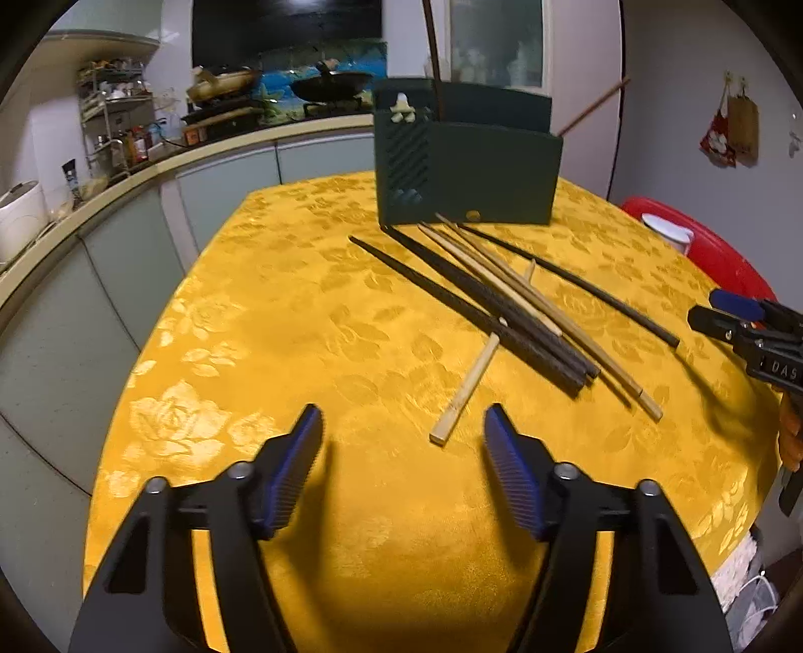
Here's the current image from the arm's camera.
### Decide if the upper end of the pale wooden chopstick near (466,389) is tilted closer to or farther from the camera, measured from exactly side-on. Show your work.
Ends: upper (497,334); lower (433,443)
Axis, lower to upper (right, down, forward): x=0.53, y=-0.54, z=0.65
Result: Farther

